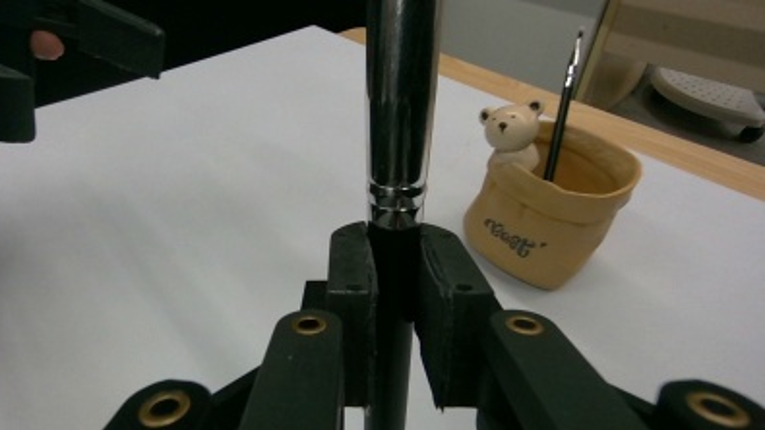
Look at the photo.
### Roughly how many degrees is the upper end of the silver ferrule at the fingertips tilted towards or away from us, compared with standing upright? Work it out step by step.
Ends: upper <408, 0>; lower <393, 229>
Axis, lower to upper (right, down, forward): [0.05, -0.90, -0.42]
Up: [0.03, -0.75, -0.66]
Result: 17° away from us

